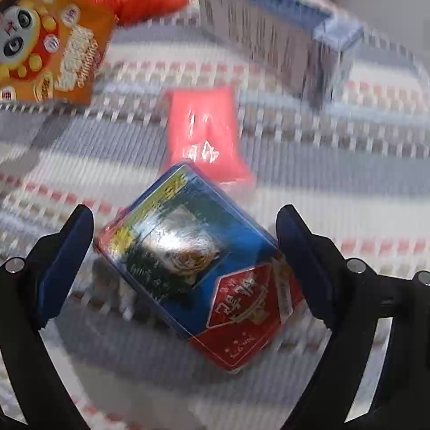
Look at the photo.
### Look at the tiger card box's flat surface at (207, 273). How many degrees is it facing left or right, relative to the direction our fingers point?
7° left

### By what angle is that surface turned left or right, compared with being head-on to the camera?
1° left

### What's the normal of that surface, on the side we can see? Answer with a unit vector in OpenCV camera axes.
x=0.01, y=-0.19, z=-0.98

